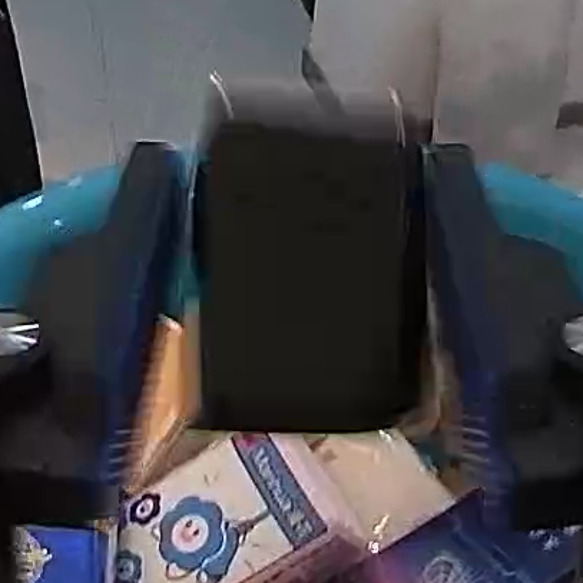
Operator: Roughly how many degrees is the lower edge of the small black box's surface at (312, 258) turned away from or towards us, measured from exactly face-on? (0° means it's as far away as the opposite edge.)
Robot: 15 degrees towards us
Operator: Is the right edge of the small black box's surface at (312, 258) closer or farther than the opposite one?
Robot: farther
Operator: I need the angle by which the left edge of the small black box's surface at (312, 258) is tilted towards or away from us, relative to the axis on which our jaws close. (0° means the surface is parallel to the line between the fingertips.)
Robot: 9 degrees towards us
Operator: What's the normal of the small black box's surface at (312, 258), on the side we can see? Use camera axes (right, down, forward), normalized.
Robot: [0.16, -0.22, -0.96]
